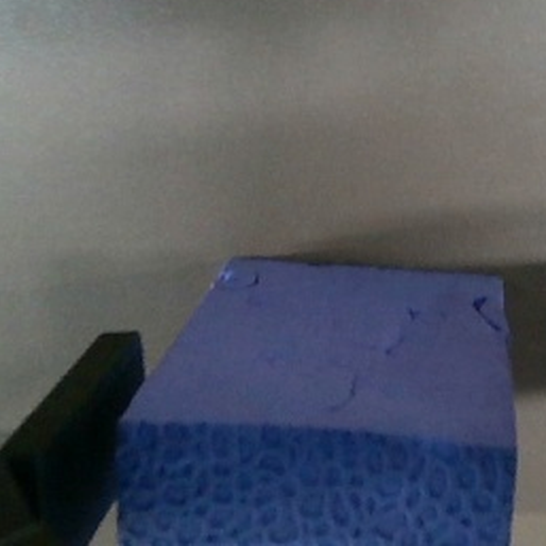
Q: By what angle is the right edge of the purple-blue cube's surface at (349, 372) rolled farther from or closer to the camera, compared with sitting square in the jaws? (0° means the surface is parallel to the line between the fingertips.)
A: farther by 4°
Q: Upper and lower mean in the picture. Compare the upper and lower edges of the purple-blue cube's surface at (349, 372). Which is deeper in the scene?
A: upper
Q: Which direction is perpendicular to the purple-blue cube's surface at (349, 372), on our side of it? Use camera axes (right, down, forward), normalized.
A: [0.01, -0.91, -0.42]
